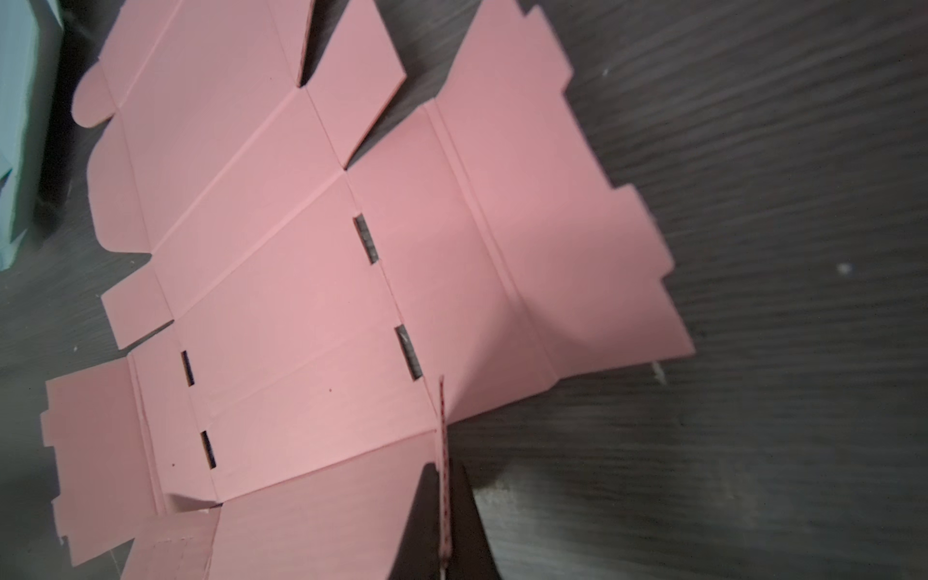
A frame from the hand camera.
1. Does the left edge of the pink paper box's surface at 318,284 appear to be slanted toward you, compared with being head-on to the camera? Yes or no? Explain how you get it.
Normal (right, down, forward): [-0.39, 0.03, -0.92]
Result: No.
